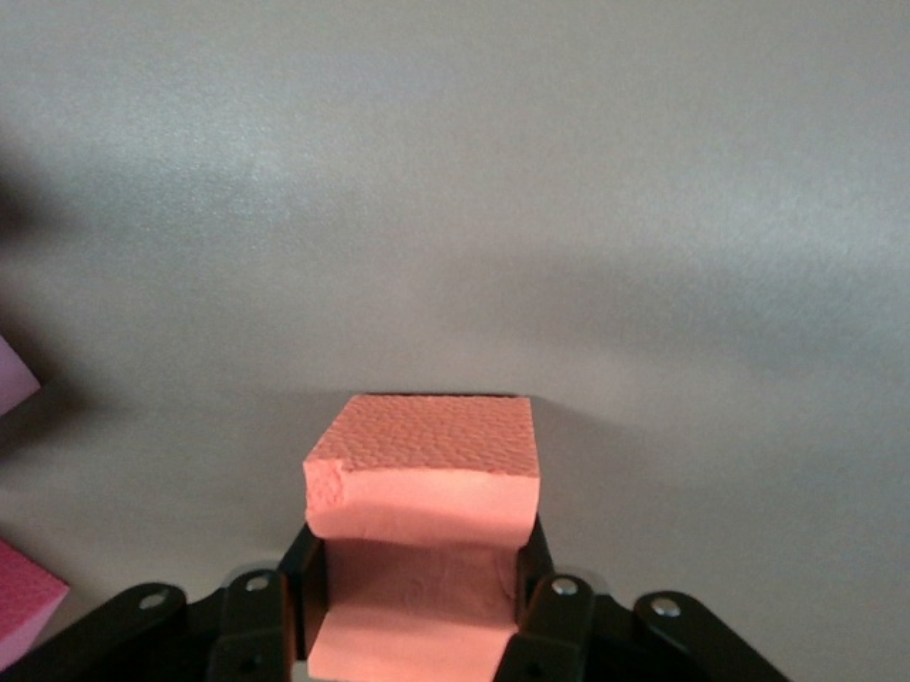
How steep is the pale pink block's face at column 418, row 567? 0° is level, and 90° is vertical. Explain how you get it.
Normal (right, down, forward): (-0.07, 0.18, -0.98)
Up: (-0.06, 0.19, -0.98)
Result: 1 deg
